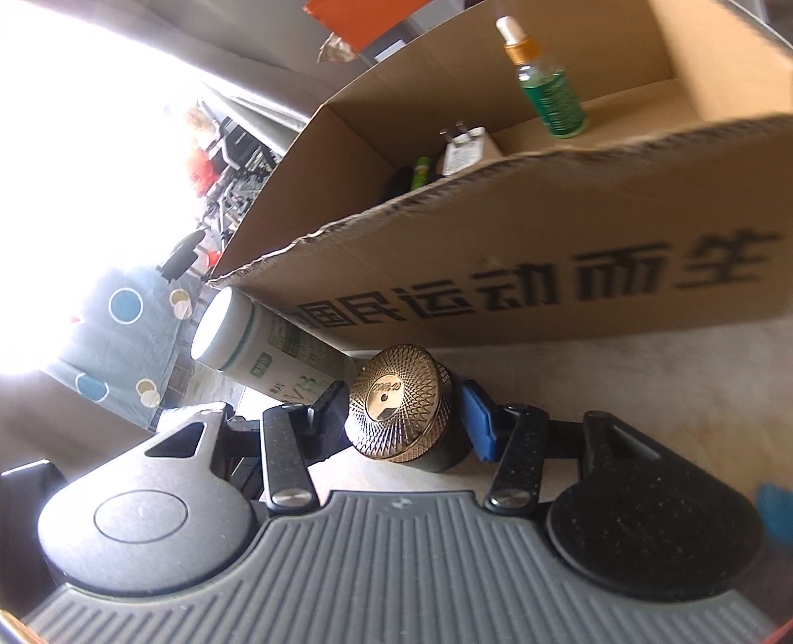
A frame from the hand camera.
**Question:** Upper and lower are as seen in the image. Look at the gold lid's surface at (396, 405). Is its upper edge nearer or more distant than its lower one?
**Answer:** More distant.

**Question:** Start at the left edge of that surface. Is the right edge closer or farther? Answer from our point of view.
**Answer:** Closer.

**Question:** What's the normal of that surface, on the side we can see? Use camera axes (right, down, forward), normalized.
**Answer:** [-0.52, -0.43, -0.74]

